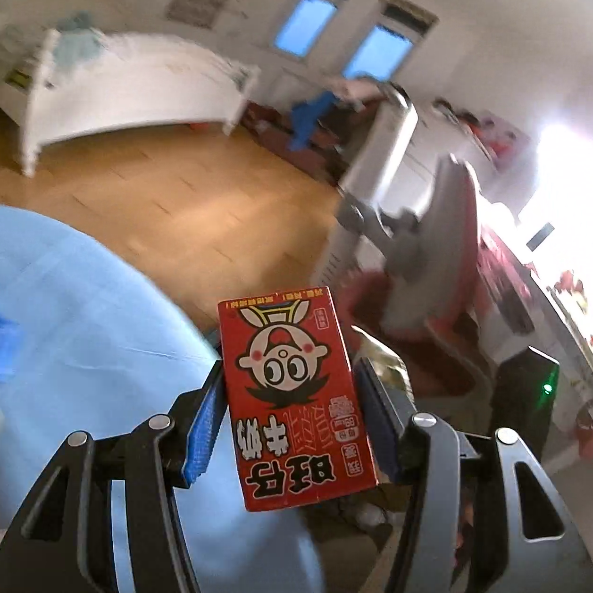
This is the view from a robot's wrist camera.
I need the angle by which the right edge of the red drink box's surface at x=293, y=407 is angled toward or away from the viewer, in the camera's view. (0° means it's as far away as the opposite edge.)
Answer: 0°
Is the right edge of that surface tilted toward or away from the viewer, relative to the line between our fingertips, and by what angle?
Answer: 1° toward
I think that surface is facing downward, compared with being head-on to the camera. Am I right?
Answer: No
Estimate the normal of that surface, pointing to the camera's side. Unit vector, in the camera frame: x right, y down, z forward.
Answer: [0.01, -0.50, -0.87]
